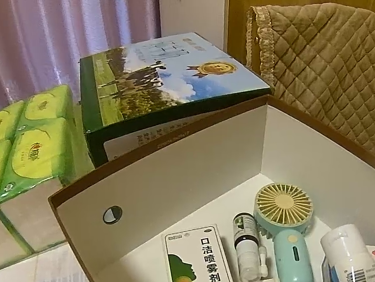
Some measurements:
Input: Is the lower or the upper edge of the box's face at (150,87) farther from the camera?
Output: The upper edge
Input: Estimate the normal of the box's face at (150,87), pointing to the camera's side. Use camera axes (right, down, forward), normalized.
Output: [-0.09, -0.81, -0.58]
